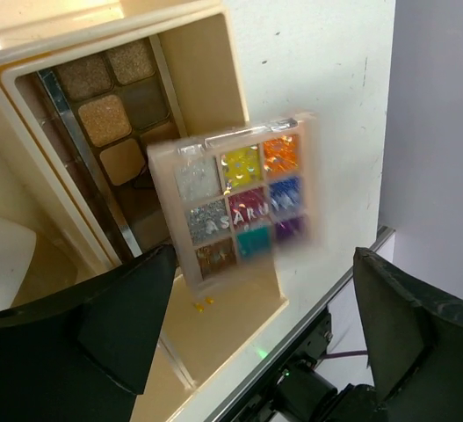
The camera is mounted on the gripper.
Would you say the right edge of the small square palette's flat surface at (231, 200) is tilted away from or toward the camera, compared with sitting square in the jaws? away from the camera
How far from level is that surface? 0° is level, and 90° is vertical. 25 degrees
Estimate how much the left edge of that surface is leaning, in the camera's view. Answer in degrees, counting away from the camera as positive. -21
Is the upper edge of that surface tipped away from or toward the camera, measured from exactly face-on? toward the camera
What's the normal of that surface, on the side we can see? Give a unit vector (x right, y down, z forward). [0.35, 0.34, -0.88]
